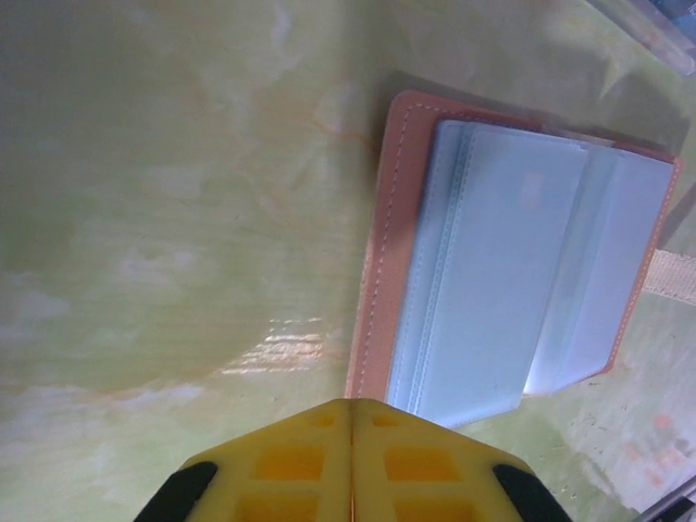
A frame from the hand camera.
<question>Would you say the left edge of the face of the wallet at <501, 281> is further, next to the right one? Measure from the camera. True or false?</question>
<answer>False</answer>
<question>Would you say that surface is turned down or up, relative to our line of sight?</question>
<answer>Down</answer>
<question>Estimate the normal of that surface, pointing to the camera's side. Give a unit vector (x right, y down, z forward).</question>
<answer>x=0.48, y=0.33, z=-0.81</answer>
